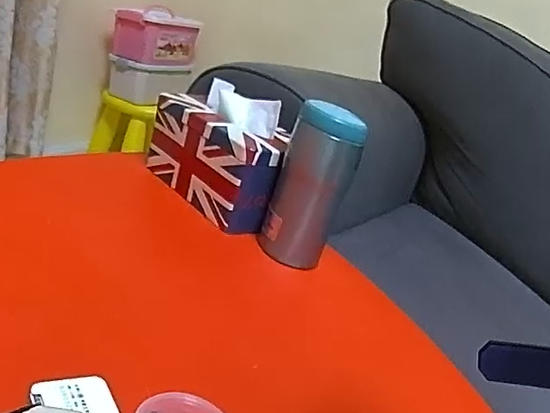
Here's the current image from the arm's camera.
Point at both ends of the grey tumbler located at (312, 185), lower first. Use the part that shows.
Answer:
(285, 264) and (336, 105)
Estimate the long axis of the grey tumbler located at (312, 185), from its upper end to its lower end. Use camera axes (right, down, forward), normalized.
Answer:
x=-0.30, y=0.88, z=0.35
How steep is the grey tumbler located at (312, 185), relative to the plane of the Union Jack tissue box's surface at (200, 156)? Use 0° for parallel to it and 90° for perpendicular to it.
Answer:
0 deg
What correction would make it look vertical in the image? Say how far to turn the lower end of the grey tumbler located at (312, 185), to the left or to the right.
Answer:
Turn it to the right by 18 deg
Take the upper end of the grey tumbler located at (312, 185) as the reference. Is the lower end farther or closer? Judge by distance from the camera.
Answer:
Farther
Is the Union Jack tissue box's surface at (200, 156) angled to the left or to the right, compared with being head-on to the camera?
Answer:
To the left
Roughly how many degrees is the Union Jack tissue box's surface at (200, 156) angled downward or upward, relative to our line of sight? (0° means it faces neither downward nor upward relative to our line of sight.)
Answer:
Downward by 2 deg
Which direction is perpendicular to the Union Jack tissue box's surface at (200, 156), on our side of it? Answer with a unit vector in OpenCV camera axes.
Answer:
x=-0.71, y=0.05, z=-0.71
